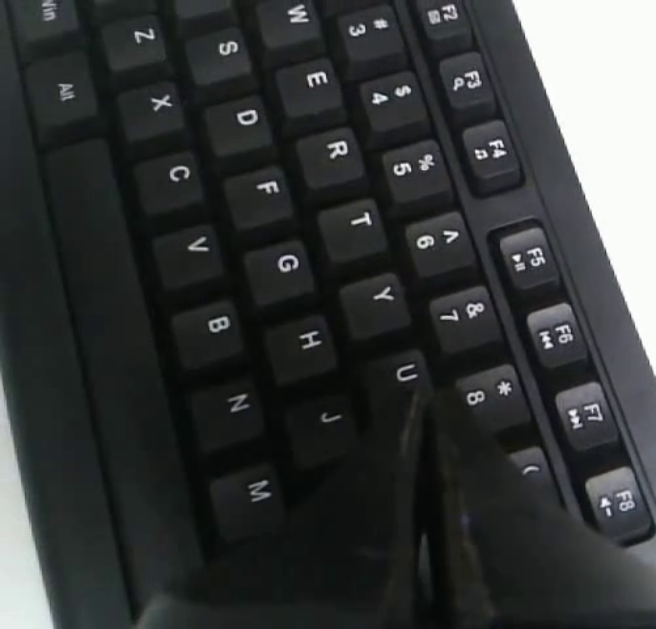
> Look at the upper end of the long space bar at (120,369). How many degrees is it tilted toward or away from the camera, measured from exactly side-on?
12 degrees away
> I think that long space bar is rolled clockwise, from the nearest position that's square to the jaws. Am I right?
No
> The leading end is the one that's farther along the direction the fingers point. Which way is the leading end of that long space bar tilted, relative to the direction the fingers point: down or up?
Up
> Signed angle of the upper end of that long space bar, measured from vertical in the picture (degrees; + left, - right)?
13
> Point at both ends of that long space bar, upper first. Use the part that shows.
(68,143) and (172,598)
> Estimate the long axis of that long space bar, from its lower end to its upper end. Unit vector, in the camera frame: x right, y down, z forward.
x=-0.28, y=-0.94, z=0.19
